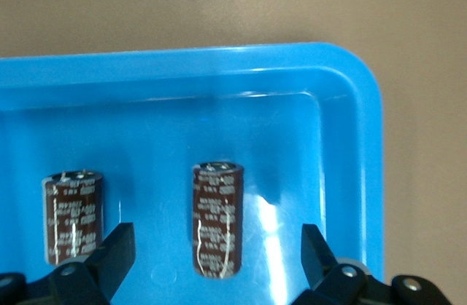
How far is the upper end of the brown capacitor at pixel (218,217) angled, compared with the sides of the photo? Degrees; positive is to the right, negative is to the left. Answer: 1
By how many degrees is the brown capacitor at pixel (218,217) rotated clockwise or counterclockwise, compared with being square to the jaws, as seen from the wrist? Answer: CW by 3 degrees
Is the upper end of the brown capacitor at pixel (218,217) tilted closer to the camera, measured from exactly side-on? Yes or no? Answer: Yes
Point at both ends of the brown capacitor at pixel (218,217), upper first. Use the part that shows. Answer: (219,161) and (216,278)
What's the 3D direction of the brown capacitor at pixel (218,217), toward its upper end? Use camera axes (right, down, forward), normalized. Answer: x=0.03, y=-0.99, z=-0.17
